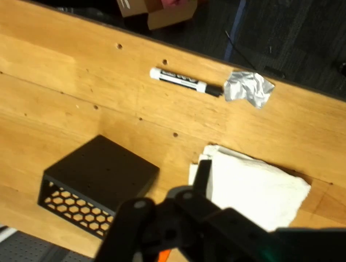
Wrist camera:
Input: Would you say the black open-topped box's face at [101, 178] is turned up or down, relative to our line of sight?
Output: Up.
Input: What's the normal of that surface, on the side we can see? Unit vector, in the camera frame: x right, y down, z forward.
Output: (0.35, -0.74, -0.57)
